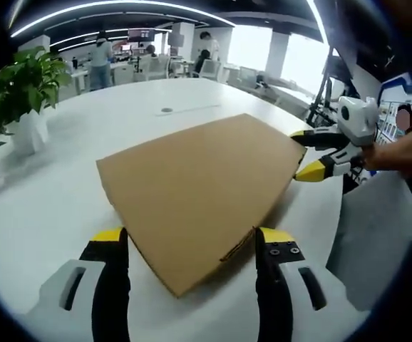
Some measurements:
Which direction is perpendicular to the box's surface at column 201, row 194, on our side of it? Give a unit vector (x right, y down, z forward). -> x=0.18, y=-0.70, z=-0.69
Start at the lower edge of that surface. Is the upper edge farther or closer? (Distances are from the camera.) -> farther
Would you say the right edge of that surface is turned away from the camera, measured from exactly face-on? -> yes
